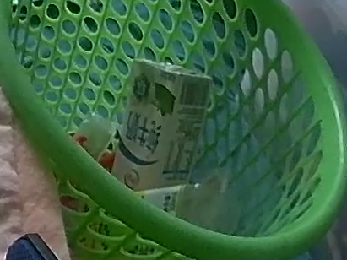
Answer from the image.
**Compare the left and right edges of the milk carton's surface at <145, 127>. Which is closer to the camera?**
right

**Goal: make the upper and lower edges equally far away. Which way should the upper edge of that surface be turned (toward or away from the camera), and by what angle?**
turn it toward the camera by 3 degrees

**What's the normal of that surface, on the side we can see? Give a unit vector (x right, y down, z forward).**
[-0.73, -0.03, -0.68]

